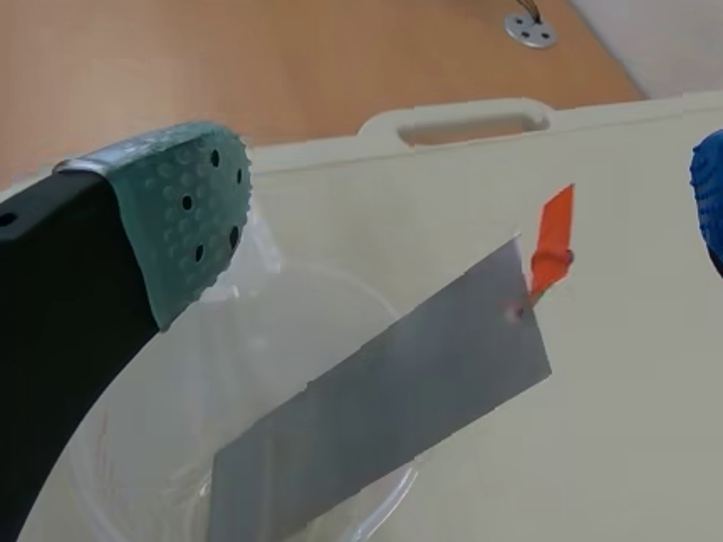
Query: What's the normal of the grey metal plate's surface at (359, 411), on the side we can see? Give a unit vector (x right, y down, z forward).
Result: x=-0.79, y=-0.34, z=-0.51
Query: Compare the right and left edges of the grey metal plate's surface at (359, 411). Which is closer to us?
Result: the right edge
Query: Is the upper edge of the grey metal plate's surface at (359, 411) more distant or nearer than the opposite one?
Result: more distant
